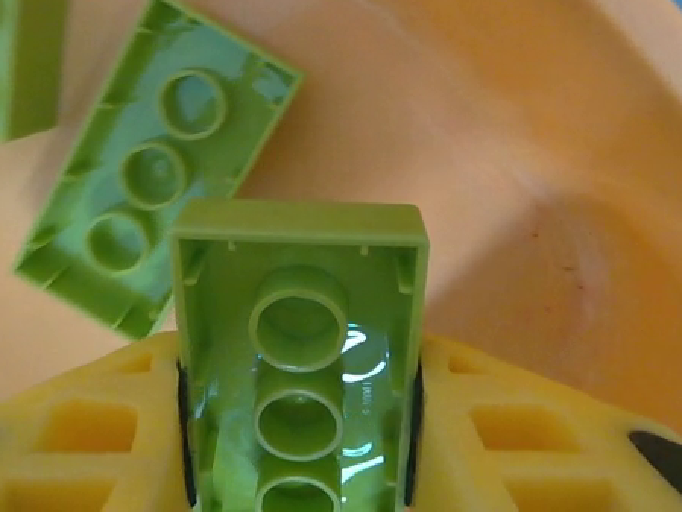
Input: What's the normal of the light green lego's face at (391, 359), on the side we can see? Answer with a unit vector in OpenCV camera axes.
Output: (0.03, 0.41, -0.91)
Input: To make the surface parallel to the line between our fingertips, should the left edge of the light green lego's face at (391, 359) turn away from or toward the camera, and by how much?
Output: turn it 1 degree toward the camera
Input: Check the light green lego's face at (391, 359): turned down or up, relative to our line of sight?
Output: down
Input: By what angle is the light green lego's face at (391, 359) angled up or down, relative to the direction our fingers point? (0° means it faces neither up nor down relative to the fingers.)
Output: 13 degrees up
